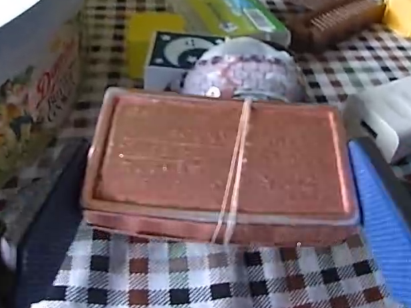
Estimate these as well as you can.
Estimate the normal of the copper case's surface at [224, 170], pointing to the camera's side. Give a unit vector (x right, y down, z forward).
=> [0.03, -0.52, -0.85]
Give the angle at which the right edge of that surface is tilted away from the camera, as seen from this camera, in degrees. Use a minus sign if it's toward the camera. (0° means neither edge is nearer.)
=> 4
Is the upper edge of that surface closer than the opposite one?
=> no
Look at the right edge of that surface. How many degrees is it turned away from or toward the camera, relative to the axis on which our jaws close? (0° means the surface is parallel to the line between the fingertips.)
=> 2 degrees away
